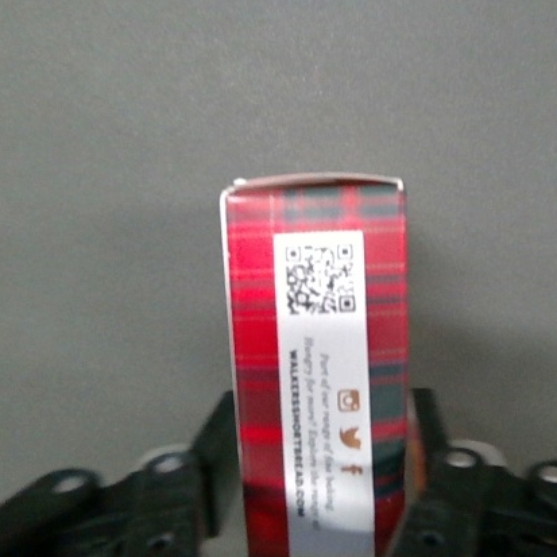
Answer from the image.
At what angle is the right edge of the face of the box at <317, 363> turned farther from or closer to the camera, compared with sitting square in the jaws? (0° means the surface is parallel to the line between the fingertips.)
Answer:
Farther from the camera by 2 degrees.
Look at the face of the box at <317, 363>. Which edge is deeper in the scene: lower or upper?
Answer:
The lower edge.
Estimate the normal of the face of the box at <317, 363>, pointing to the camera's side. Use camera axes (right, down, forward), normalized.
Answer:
(-0.13, 0.17, -0.98)
